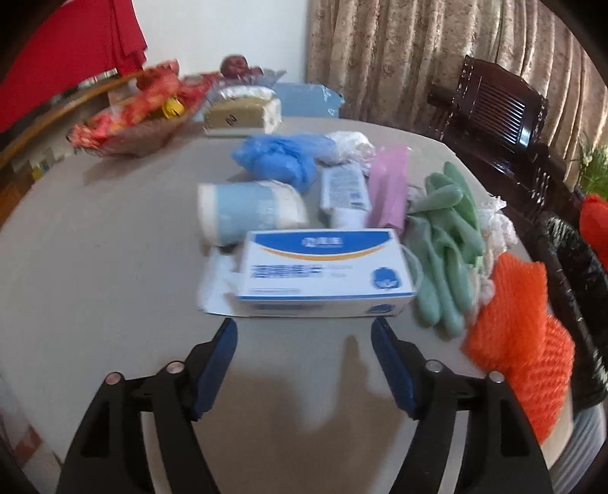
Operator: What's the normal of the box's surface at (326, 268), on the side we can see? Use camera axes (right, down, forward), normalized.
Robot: x=0.02, y=-0.64, z=-0.77
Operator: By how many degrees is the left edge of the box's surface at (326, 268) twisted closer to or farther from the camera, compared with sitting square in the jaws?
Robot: 0 degrees
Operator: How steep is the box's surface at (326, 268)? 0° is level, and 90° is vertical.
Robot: 3 degrees
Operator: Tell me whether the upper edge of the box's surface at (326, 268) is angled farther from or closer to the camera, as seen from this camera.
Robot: farther
